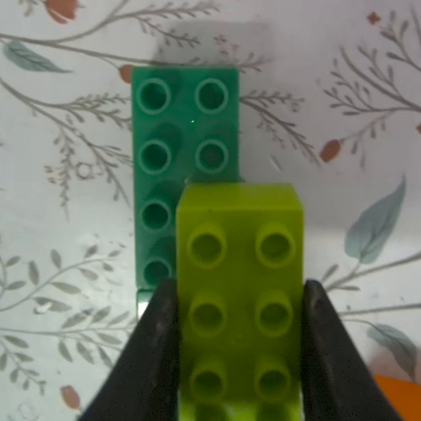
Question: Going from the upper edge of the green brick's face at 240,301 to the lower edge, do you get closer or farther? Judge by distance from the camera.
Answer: Farther.

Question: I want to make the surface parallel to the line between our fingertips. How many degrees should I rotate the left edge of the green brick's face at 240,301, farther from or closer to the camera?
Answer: Turn it farther from the camera by 1°.

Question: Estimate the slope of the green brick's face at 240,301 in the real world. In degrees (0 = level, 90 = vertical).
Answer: 2°.

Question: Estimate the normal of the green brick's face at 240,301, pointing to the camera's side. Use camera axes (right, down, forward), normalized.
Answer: [-0.08, 0.33, -0.94]

